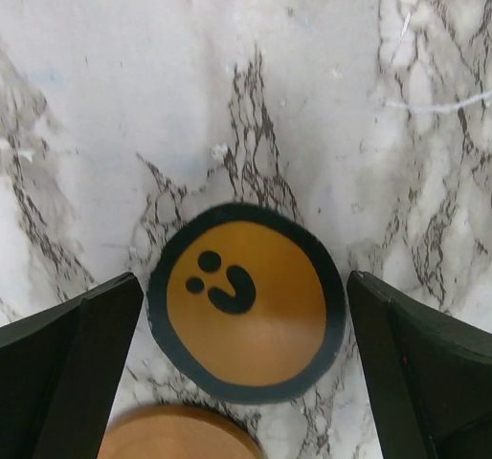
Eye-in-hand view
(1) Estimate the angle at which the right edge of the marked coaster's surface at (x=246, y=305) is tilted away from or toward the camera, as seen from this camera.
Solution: 4 degrees toward the camera
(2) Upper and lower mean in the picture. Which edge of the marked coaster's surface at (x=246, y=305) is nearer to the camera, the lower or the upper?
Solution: the upper edge
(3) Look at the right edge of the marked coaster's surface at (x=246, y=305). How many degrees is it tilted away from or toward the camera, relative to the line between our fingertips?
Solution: 2 degrees toward the camera
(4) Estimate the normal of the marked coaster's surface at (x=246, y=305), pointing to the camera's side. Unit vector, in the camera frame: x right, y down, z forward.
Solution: x=-0.06, y=0.23, z=-0.97
